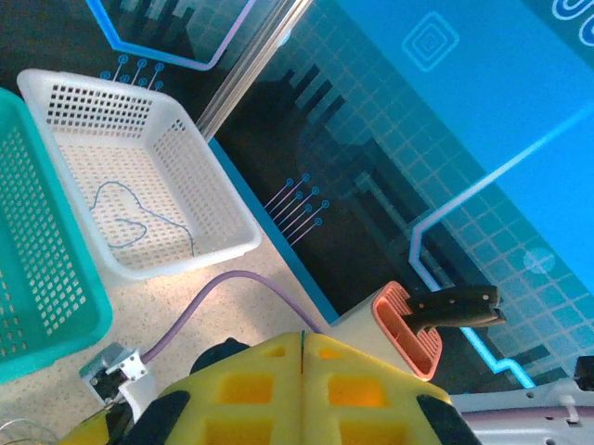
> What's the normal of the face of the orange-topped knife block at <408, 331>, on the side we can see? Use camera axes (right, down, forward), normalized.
x=0.62, y=-0.58, z=-0.52
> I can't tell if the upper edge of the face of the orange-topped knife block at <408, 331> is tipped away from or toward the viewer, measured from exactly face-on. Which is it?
Away from the viewer
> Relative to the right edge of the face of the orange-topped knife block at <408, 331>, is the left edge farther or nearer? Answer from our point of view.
Nearer
